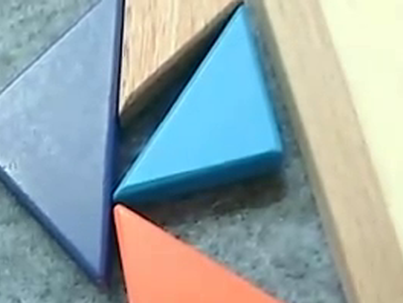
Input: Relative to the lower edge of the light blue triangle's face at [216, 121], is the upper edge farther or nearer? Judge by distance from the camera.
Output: Farther.
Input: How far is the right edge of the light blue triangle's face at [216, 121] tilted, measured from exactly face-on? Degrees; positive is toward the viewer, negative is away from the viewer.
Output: 2
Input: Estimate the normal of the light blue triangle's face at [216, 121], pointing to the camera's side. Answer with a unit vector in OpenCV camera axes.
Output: (-0.05, -0.47, -0.88)
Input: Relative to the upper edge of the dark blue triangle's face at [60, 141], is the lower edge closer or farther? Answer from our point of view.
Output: Closer.
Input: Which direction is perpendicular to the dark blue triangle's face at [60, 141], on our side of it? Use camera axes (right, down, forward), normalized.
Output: (-0.03, -0.42, -0.91)
